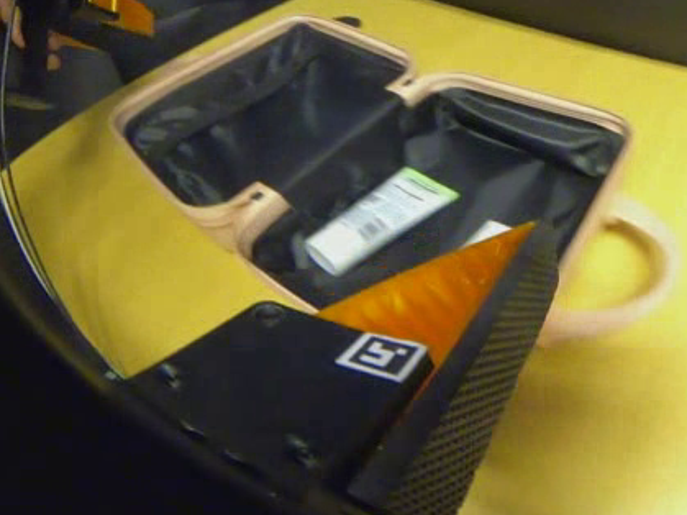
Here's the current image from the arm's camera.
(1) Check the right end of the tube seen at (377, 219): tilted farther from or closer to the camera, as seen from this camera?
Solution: farther
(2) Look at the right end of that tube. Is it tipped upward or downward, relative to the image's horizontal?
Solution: up
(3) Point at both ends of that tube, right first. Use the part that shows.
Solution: (441, 175) and (315, 262)
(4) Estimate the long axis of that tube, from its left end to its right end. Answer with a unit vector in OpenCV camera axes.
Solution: [0.73, -0.59, 0.33]
